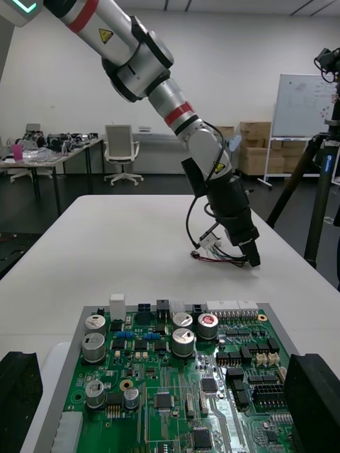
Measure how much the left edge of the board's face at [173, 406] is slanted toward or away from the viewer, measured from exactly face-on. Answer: 2° toward
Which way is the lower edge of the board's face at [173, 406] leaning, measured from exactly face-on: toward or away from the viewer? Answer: toward
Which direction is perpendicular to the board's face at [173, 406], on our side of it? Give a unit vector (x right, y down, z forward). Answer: x=0.02, y=-0.92, z=-0.39
